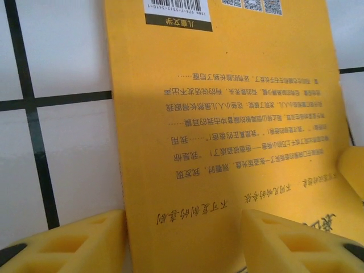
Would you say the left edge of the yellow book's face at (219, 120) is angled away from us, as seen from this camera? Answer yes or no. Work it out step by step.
Normal (right, down, forward): x=0.40, y=-0.12, z=-0.91
Result: no
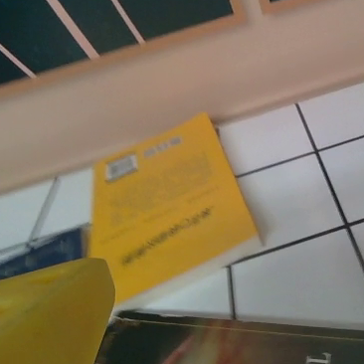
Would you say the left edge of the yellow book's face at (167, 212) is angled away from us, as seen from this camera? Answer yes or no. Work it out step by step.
Normal (right, down, forward): x=-0.41, y=-0.68, z=-0.60
Result: yes
